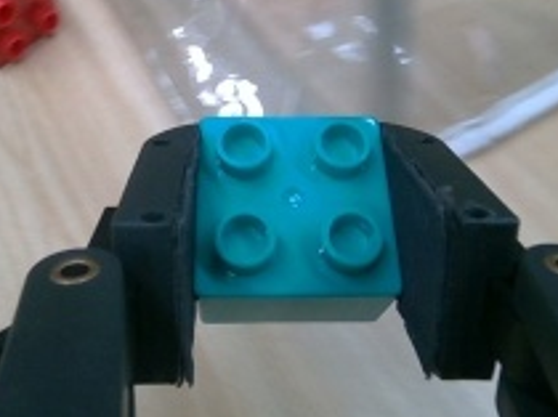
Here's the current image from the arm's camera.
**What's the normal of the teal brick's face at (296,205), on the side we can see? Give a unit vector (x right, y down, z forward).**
(0.07, -0.41, -0.91)

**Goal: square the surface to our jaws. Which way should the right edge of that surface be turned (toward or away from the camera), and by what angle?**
0°

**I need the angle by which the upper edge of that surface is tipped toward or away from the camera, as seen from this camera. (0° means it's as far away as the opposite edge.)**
away by 25°

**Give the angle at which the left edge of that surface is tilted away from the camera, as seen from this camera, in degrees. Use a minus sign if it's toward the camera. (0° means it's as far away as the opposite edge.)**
-6

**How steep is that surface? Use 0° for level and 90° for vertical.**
4°

